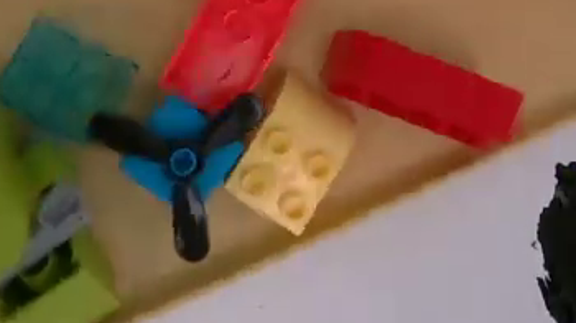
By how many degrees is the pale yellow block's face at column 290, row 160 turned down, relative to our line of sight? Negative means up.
5

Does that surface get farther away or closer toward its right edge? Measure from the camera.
Farther away

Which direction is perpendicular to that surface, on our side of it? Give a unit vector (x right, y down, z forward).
[0.26, 0.09, -0.96]

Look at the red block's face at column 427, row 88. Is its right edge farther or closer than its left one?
Farther

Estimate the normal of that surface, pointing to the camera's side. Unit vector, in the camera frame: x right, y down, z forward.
[0.19, 0.11, -0.98]

